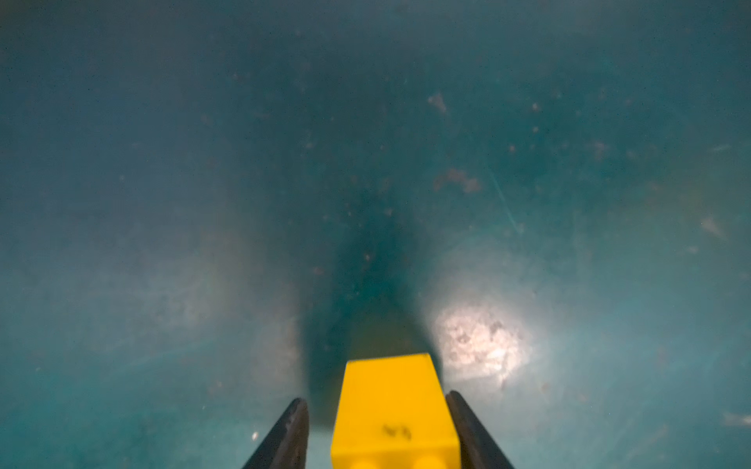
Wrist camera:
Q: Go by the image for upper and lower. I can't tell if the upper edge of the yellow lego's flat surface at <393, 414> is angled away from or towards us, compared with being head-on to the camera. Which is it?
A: Away
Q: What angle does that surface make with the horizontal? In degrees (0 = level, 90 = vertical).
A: 86°
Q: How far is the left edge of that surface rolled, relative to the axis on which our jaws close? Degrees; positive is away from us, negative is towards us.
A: 6
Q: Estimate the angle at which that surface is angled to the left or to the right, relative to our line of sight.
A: 6° left
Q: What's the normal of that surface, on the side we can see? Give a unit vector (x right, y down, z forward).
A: [-0.10, -0.98, -0.20]
